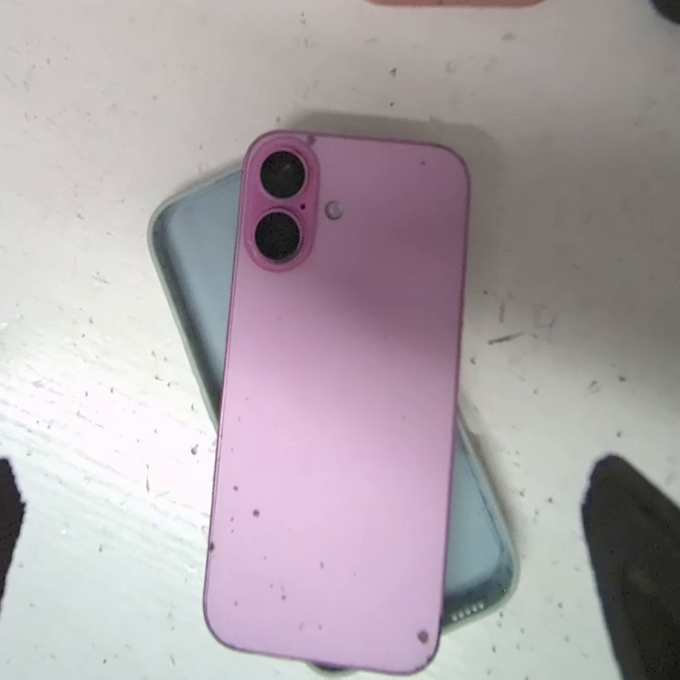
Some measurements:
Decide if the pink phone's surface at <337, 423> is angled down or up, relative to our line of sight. down
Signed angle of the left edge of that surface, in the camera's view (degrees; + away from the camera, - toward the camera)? -1
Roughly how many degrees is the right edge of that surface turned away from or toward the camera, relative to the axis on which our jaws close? 3 degrees toward
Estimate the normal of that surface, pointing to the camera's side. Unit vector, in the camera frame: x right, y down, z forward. [0.02, 0.22, -0.98]
